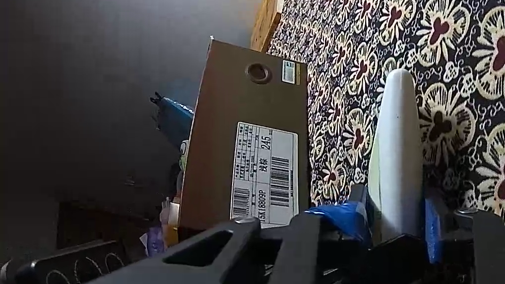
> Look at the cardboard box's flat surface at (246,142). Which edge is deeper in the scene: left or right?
Right
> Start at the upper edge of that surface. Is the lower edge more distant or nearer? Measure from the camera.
Nearer
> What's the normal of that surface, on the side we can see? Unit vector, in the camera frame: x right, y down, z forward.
[0.20, -0.47, -0.86]
